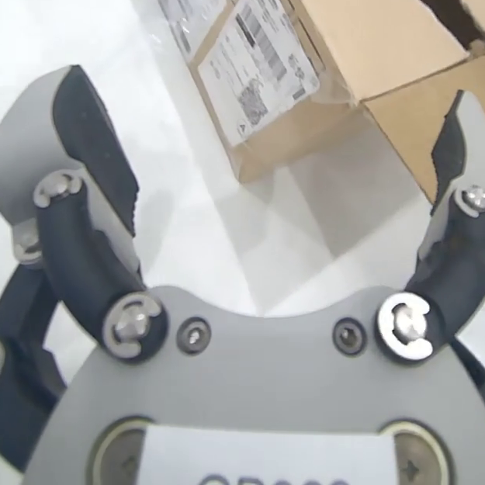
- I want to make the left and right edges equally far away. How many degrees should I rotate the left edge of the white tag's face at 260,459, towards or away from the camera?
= Turn it 1 deg towards the camera
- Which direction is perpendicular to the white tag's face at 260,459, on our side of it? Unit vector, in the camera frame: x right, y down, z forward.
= (-0.05, -0.49, -0.87)
